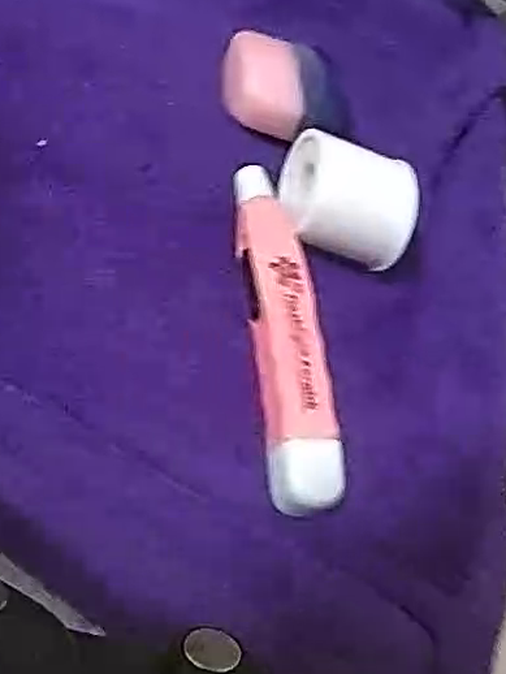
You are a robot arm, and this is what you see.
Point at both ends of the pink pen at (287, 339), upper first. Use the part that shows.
(249, 166) and (307, 516)
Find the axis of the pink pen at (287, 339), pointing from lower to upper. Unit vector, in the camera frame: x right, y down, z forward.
(-0.16, -0.89, 0.43)
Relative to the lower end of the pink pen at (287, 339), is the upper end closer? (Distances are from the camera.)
no
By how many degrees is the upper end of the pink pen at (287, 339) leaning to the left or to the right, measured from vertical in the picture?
to the left by 9 degrees
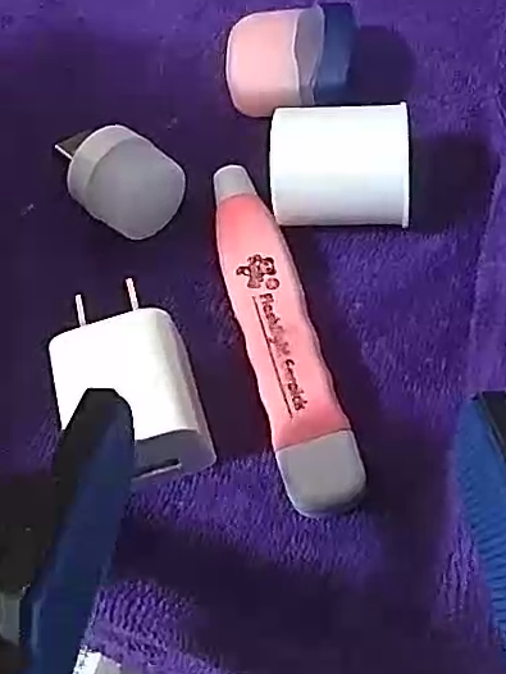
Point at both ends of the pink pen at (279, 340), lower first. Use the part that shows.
(332, 514) and (228, 166)
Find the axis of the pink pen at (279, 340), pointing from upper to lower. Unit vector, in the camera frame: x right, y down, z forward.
(0.23, 0.85, -0.46)
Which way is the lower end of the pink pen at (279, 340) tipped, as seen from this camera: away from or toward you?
toward me
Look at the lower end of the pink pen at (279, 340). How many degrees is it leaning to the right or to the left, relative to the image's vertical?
to the right by 17 degrees
